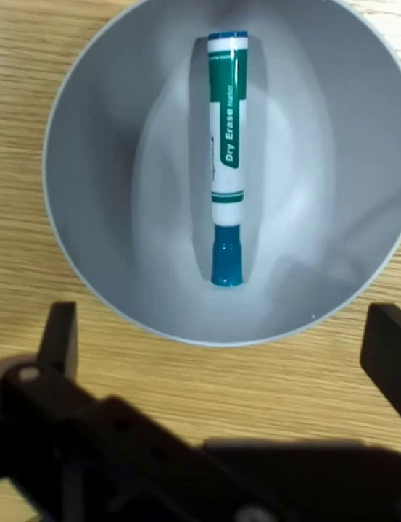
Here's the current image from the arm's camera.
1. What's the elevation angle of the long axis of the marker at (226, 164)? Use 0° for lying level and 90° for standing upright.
2°
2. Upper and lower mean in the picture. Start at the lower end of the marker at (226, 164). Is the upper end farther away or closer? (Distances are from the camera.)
closer
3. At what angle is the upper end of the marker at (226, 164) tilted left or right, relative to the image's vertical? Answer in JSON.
{"direction": "none", "degrees": 0}
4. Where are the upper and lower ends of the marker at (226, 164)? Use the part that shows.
(227, 32) and (226, 286)
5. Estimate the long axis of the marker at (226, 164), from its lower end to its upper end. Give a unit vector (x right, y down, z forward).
x=-0.02, y=-0.93, z=-0.36
